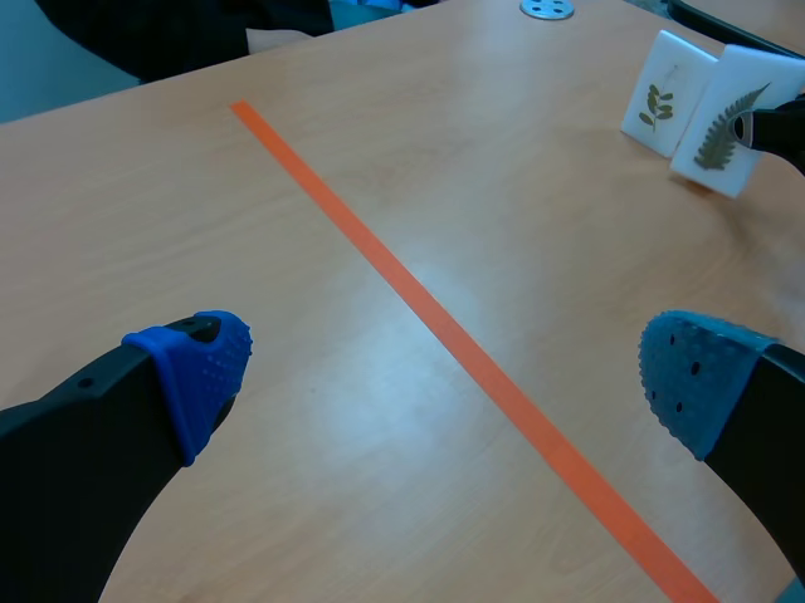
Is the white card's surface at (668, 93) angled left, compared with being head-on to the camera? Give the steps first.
Normal (right, down, forward): [-0.87, 0.35, -0.34]
Result: yep

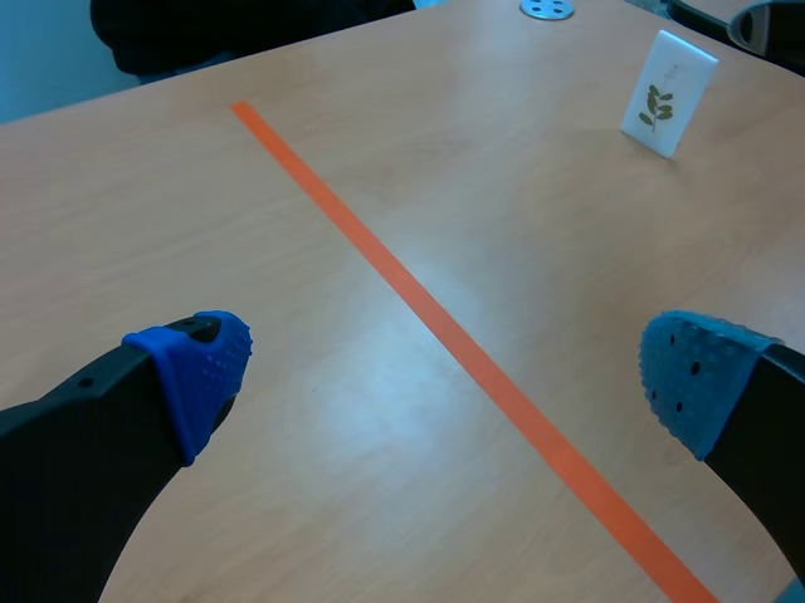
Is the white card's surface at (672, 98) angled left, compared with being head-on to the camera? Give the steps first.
Normal (right, down, forward): [-0.87, 0.25, -0.43]
Result: yep

